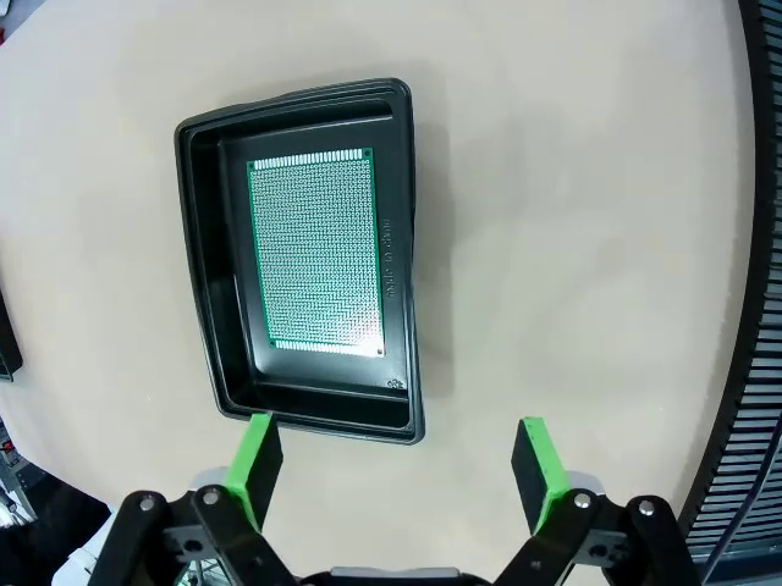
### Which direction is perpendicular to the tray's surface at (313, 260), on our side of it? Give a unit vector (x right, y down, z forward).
(-0.27, 0.28, -0.92)

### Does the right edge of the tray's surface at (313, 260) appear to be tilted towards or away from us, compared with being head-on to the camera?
towards

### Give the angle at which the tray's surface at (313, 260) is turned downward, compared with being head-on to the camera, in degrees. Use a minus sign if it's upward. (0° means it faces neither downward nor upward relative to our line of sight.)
14

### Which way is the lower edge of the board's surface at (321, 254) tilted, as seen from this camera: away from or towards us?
away

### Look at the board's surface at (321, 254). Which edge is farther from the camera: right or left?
left

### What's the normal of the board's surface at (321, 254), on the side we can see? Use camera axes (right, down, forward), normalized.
(-0.27, 0.28, -0.92)

